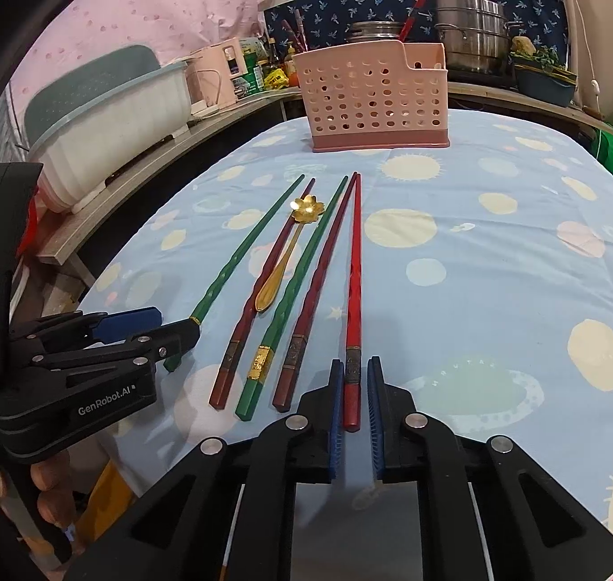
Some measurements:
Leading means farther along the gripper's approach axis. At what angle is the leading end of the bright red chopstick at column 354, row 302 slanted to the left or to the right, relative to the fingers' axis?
1 deg to the right

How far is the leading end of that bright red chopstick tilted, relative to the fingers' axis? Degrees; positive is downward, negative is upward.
-34

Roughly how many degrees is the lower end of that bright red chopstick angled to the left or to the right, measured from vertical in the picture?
2 deg to the left

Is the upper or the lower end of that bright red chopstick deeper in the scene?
the upper end

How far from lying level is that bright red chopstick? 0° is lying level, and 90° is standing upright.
1 deg

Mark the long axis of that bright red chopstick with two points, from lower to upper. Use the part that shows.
column 351, row 432 and column 358, row 173

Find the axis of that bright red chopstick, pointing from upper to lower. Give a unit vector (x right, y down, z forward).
x=-0.14, y=0.73, z=-0.66

